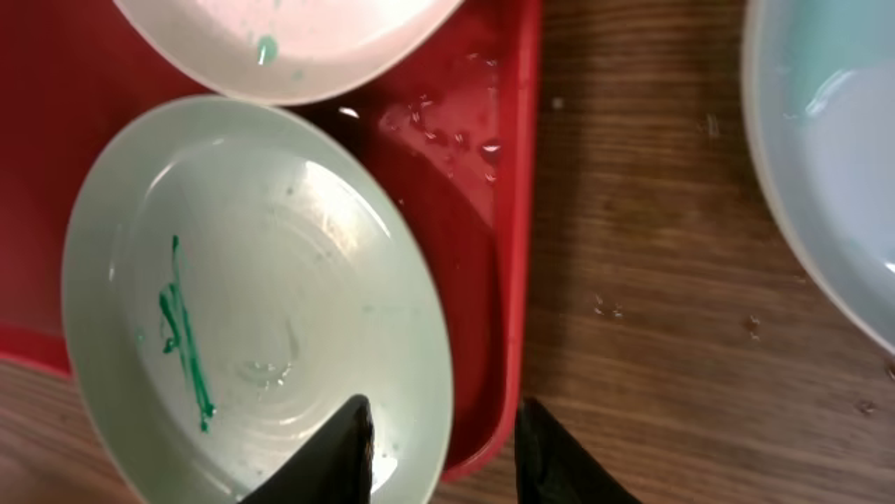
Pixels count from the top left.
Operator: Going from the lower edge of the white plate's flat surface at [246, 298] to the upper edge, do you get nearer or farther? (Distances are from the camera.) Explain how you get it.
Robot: Normal (right, down, forward): (-0.32, 0.23, -0.92)
Result: Nearer
